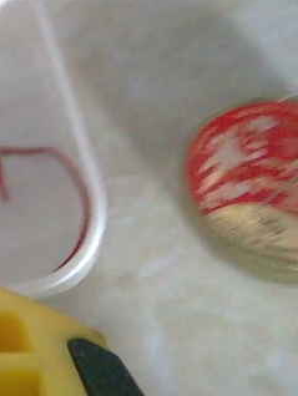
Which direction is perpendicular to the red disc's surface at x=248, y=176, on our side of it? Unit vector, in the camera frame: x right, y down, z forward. (-0.06, -0.35, -0.94)
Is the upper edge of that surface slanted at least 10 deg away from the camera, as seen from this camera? yes
